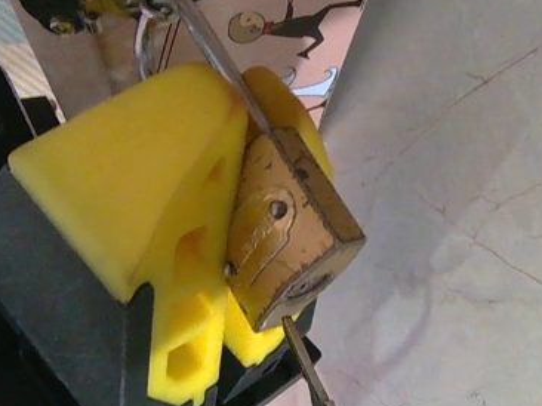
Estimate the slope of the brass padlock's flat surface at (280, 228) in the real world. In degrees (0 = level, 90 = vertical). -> 35 degrees
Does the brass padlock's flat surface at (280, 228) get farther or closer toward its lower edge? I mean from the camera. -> farther
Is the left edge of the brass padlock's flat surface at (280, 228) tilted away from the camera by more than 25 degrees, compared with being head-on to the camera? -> yep
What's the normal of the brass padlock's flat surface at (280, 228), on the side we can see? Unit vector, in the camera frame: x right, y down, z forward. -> x=-0.62, y=0.09, z=-0.78
